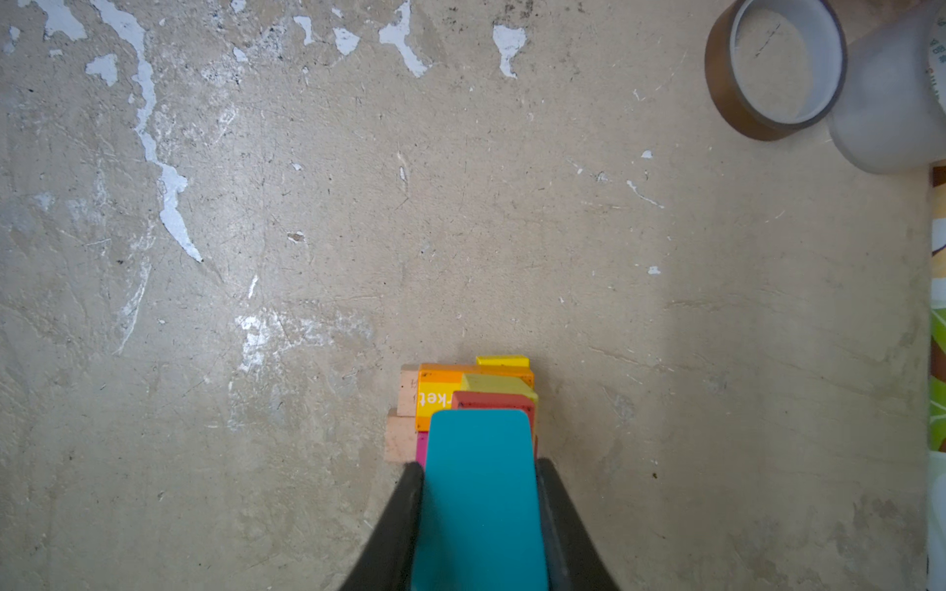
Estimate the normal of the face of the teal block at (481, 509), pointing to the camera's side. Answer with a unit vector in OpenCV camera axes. [0.00, -0.68, -0.74]
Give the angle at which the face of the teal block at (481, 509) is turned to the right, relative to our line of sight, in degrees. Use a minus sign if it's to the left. 1
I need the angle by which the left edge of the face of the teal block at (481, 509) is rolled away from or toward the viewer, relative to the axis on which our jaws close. 1 degree away from the viewer
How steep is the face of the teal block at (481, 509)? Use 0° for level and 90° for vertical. 44 degrees
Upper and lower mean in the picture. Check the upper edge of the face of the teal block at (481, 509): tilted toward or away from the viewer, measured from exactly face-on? away from the viewer
